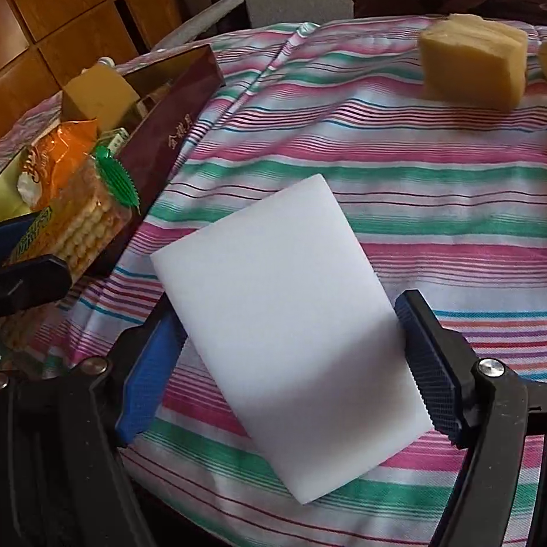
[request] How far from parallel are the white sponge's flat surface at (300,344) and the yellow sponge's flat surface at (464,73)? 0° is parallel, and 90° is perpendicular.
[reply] 77 degrees
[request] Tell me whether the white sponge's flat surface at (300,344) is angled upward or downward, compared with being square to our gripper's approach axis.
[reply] upward
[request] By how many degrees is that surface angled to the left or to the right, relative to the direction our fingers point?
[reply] to the right by 5 degrees
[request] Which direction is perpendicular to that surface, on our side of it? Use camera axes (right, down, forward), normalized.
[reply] x=0.03, y=-0.04, z=-1.00
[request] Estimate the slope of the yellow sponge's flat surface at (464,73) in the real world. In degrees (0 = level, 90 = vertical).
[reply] 86 degrees
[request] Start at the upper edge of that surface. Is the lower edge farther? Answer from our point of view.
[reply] yes
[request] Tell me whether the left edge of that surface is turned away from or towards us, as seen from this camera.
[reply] away from us
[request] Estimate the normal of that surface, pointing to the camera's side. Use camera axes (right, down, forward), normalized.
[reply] x=-0.54, y=0.79, z=-0.28
